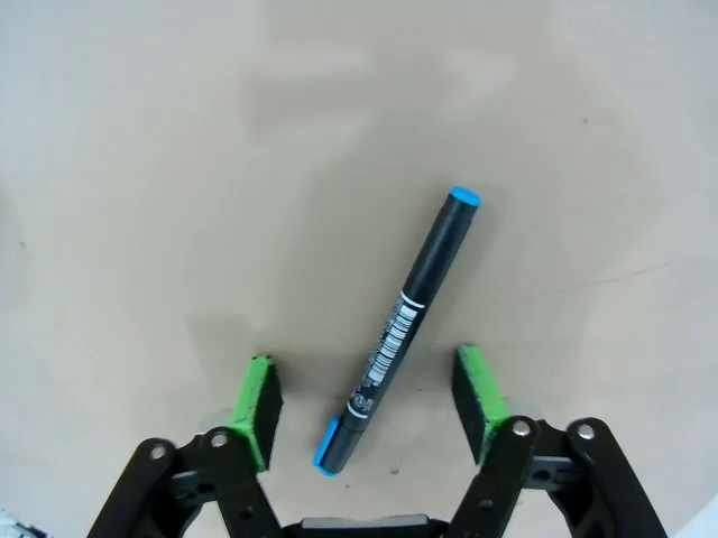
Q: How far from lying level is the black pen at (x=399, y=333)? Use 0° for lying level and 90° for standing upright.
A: 2 degrees
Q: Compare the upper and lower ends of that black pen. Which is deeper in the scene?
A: the lower end
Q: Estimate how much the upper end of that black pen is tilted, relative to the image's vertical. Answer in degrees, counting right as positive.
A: 27
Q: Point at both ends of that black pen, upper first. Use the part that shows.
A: (x=468, y=189) and (x=324, y=474)
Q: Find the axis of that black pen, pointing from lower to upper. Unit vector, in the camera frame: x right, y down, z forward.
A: (0.34, -0.85, -0.41)
